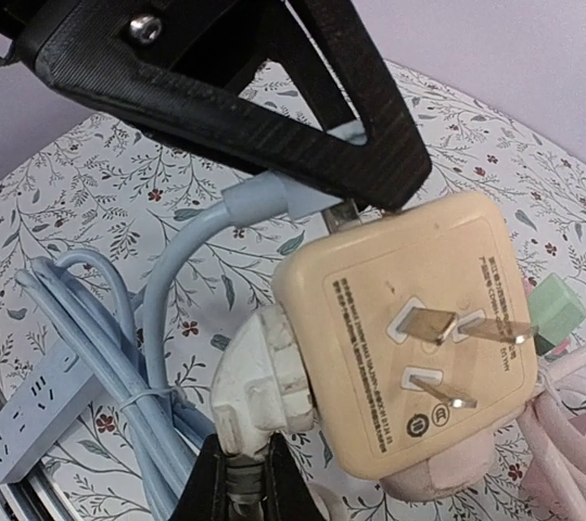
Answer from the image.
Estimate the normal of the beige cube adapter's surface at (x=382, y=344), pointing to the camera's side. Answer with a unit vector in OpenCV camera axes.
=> (0.06, -0.06, -1.00)
